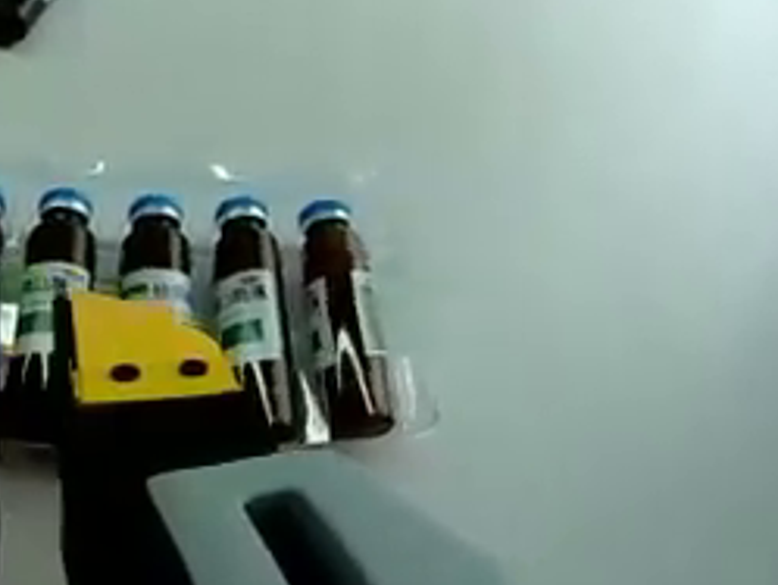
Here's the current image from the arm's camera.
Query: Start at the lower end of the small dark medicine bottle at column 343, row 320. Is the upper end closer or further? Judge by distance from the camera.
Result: Further
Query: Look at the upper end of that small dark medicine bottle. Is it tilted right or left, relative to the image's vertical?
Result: Left
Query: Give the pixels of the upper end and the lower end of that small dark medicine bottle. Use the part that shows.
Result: column 321, row 199 and column 359, row 440
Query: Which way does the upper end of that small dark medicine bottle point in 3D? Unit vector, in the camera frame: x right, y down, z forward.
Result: x=-0.24, y=-0.88, z=0.40
